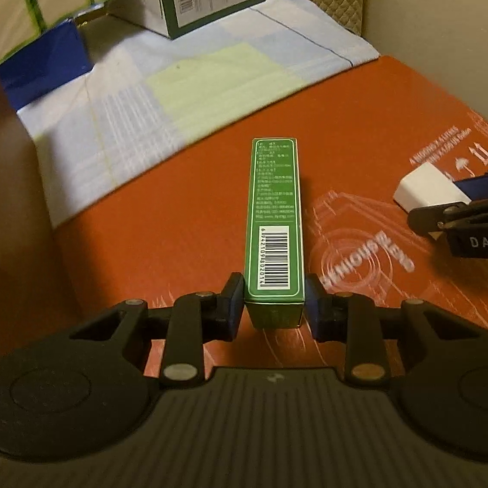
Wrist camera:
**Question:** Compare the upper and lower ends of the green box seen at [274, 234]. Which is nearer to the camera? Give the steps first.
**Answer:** Ends: upper [274, 137]; lower [274, 329]
Axis, lower to upper (right, down, forward): x=0.05, y=-0.86, z=0.51
Result: The lower end.

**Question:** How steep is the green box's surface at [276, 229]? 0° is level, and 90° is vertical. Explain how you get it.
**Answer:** Normal (right, down, forward): x=-0.11, y=-0.52, z=-0.85
Up: x=-0.08, y=-0.45, z=-0.89
Result: 5 degrees.

